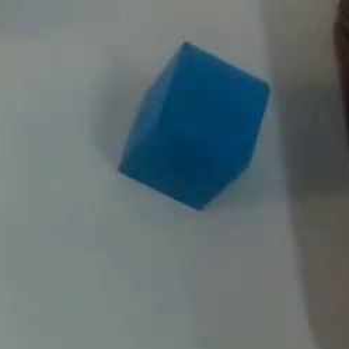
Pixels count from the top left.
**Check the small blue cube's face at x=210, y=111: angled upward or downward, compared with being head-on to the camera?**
Up.

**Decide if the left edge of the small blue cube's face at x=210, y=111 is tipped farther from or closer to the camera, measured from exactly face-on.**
Closer.

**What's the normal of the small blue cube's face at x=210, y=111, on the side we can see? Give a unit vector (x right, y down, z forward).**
x=0.40, y=-0.46, z=-0.79

